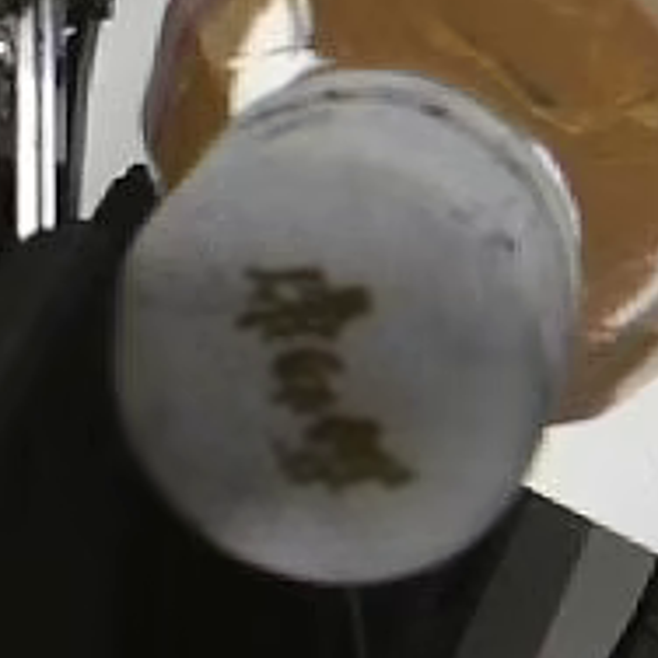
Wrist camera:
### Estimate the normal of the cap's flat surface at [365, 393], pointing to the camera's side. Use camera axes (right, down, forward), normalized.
x=-0.14, y=0.35, z=-0.93

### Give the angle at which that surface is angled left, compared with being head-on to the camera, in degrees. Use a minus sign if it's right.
8

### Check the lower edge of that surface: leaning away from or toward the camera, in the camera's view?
Away from the camera.

